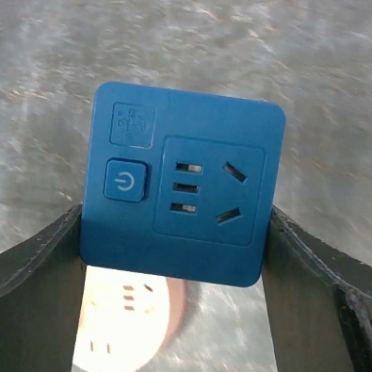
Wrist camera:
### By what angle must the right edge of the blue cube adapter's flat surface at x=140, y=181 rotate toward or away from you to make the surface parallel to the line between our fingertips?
turn it away from me by 2°

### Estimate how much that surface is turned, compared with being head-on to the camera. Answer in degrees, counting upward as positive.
-10

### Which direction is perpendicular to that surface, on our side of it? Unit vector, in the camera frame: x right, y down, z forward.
(-0.02, 0.18, -0.98)

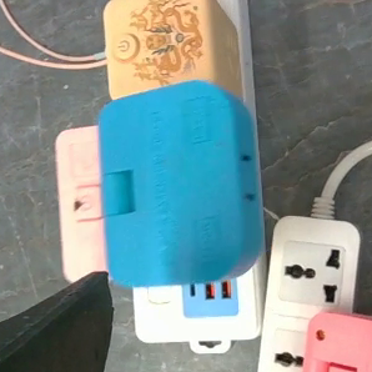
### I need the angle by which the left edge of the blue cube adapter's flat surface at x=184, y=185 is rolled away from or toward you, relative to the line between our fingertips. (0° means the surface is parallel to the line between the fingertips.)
away by 22°

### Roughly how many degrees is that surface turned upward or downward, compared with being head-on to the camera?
up by 7°

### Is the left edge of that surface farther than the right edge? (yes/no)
yes

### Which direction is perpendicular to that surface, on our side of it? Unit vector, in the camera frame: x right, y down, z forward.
(-0.50, -0.10, -0.86)

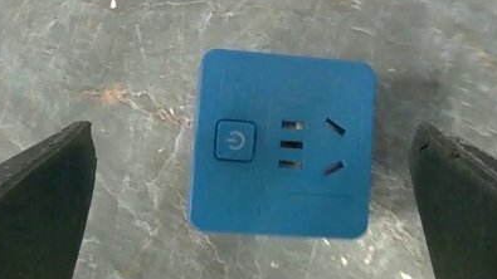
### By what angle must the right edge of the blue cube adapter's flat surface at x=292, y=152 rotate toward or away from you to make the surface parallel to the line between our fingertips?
turn it toward me by 7°

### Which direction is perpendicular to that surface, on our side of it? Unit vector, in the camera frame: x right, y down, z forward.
(0.11, 0.01, -0.99)

